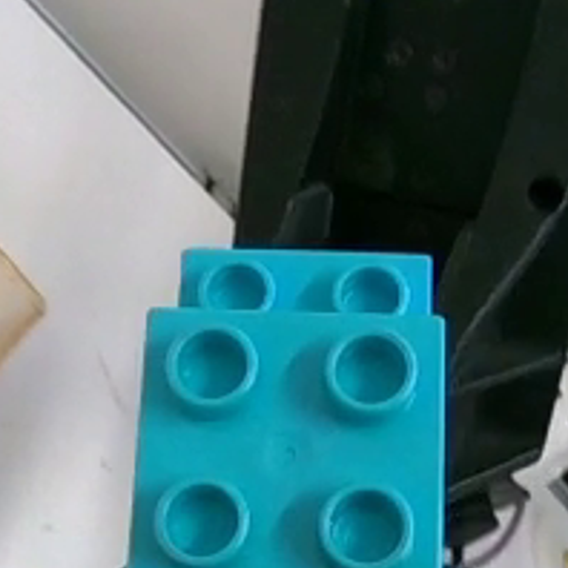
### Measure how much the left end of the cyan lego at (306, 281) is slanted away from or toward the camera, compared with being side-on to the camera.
Away by 2°.

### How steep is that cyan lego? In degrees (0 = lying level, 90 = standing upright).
52°.

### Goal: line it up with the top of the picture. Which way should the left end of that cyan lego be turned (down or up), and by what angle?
Turn it down by 1°.

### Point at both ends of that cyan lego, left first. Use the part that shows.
(179, 280) and (432, 283)

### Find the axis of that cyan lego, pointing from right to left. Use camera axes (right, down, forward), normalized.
(-1.00, -0.01, 0.05)

